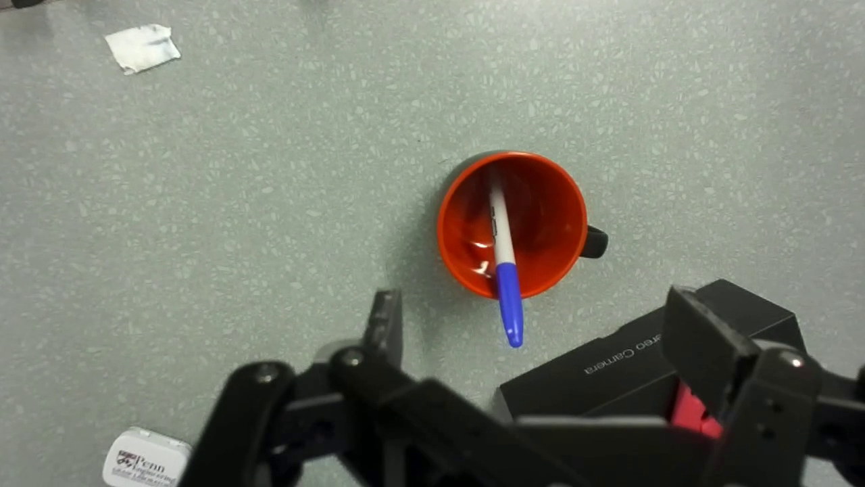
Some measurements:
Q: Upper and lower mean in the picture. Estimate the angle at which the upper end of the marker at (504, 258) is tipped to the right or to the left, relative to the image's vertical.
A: left by 7°
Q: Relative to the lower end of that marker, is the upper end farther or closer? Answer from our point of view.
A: farther
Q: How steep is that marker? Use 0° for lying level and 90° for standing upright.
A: 51°
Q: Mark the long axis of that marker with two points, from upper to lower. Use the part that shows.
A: (493, 169) and (515, 347)
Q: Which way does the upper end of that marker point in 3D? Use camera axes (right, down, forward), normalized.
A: (-0.02, -0.81, 0.59)
